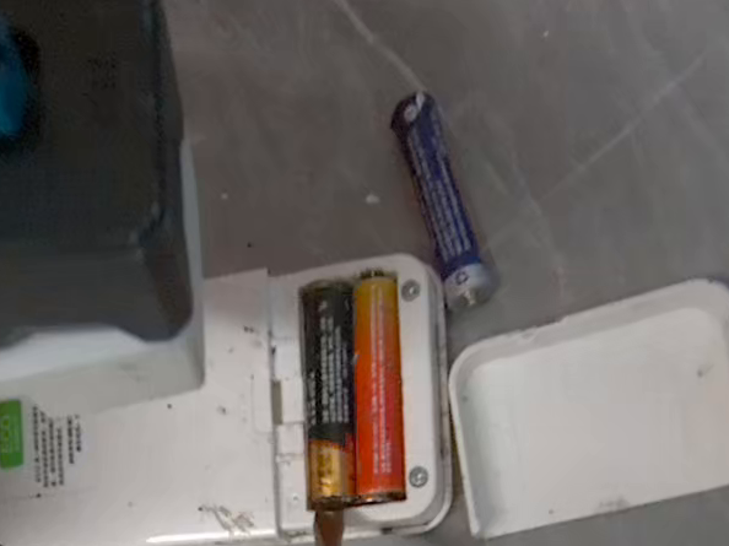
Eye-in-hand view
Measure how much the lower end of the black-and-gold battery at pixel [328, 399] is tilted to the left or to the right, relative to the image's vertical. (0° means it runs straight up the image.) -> 2° right
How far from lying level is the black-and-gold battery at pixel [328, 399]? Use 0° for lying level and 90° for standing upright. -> 1°
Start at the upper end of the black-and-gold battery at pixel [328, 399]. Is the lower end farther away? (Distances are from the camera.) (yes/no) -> No
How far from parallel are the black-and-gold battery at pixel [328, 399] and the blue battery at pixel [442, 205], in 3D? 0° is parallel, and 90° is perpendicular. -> 16°
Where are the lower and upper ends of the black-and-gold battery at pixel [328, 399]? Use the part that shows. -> [332, 509] and [323, 282]
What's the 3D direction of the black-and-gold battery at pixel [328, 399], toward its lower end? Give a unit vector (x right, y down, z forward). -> x=0.06, y=0.91, z=-0.42
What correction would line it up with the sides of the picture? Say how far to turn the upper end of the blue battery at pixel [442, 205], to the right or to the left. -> Turn it 18° right
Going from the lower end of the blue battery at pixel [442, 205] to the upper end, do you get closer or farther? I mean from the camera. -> Farther
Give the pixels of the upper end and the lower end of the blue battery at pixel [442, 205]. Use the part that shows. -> [406, 96] and [475, 305]
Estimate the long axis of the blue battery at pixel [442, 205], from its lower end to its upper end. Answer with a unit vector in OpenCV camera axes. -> x=-0.32, y=-0.85, z=0.42
